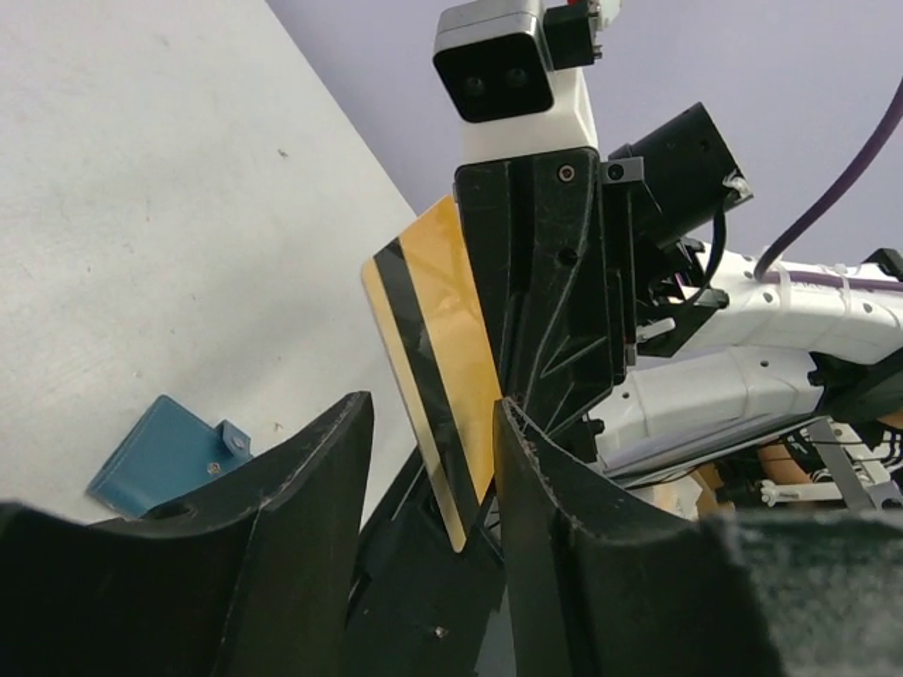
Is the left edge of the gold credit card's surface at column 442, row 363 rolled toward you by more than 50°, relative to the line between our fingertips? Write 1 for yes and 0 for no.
1

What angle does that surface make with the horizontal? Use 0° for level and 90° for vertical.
25°

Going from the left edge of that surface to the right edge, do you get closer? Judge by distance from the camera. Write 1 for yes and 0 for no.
0

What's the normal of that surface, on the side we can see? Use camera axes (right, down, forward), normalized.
(0.87, -0.03, -0.49)

